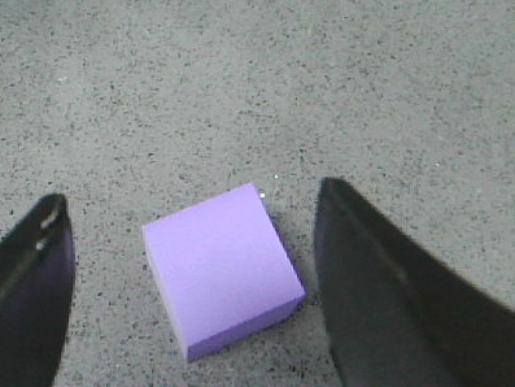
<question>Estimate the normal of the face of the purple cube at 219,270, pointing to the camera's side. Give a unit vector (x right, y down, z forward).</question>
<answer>[0.11, -0.33, -0.94]</answer>
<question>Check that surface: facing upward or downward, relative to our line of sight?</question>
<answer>Up</answer>
